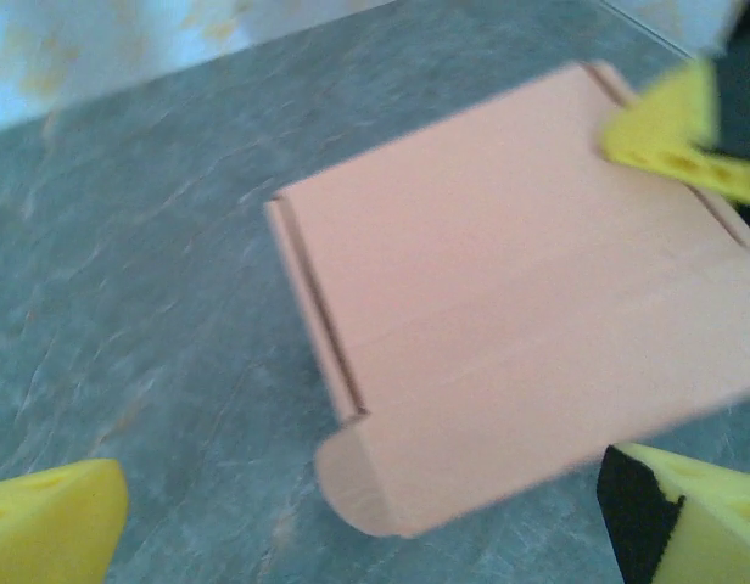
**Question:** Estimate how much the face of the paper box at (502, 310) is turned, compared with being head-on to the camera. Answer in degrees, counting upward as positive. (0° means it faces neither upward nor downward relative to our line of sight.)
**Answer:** 21

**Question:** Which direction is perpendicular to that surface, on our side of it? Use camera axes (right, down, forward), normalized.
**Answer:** x=-0.13, y=-0.39, z=-0.91

